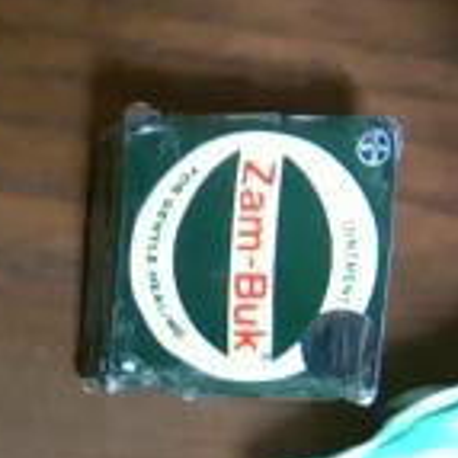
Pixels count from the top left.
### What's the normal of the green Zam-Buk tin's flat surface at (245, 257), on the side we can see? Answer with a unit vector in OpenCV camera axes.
[0.36, -0.17, -0.92]

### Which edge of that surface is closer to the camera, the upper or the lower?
lower

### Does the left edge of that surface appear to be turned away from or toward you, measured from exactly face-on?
toward

